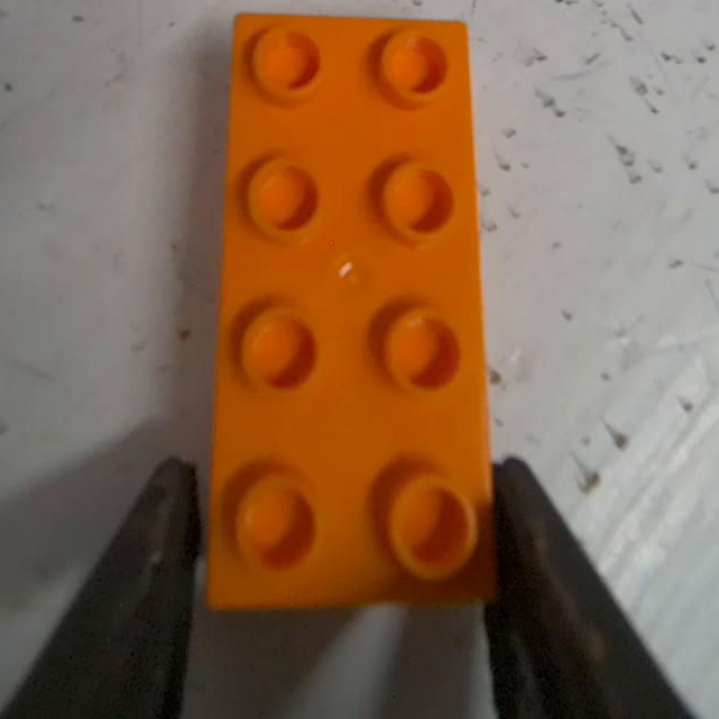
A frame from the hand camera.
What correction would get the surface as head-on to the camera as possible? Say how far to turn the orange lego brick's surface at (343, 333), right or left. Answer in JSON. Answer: {"turn": "left", "degrees": 4}
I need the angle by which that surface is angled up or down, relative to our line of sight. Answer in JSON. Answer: {"direction": "up", "degrees": 1}
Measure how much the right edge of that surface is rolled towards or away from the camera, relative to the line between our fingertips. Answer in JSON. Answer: {"direction": "away", "degrees": 4}
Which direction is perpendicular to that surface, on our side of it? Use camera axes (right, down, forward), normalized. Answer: x=0.09, y=0.01, z=-1.00
